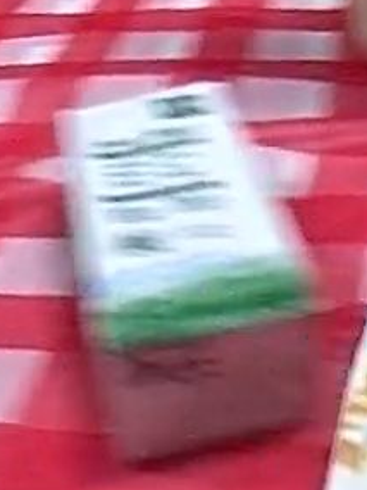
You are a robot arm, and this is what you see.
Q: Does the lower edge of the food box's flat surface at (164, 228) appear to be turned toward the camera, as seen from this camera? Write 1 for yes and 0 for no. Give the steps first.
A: Normal (right, down, forward): (-0.10, -0.83, -0.55)
Result: 1
